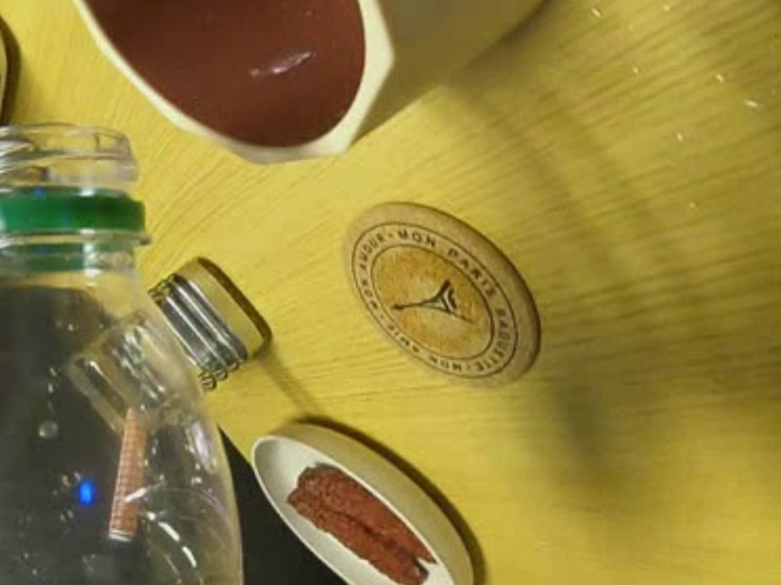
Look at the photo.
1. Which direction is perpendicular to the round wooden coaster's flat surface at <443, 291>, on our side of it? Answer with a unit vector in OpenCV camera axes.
x=-0.61, y=0.54, z=-0.58
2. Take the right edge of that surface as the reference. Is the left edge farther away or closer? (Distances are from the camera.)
Farther away.
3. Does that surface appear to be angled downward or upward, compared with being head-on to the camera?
Down.
